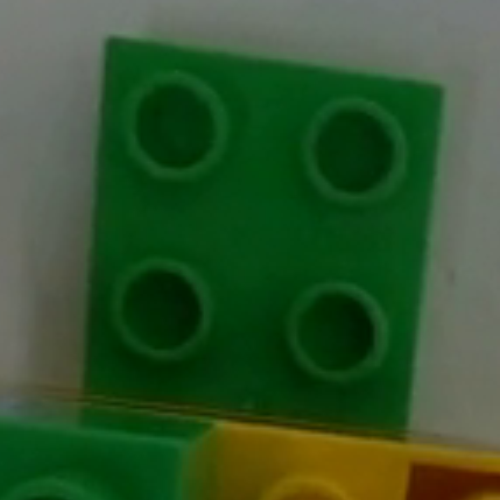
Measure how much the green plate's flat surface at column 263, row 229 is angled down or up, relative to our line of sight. up by 7°
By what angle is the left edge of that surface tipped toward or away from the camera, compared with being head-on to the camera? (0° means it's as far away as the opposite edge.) away by 6°
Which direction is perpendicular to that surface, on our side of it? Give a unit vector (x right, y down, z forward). x=-0.11, y=-0.11, z=-0.99
